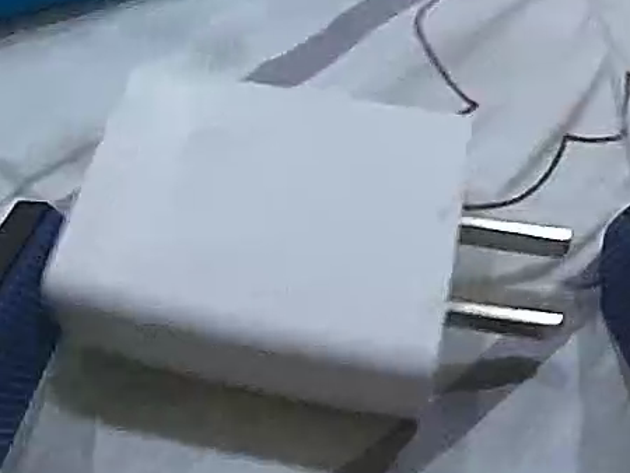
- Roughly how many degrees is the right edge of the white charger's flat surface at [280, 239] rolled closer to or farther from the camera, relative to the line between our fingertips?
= Closer to the camera by 2°.
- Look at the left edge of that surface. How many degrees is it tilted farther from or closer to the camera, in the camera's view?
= Farther from the camera by 5°.
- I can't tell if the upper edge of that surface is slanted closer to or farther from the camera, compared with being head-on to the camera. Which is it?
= Farther from the camera.
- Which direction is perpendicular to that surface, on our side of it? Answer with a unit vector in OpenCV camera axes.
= [-0.05, -0.43, -0.90]
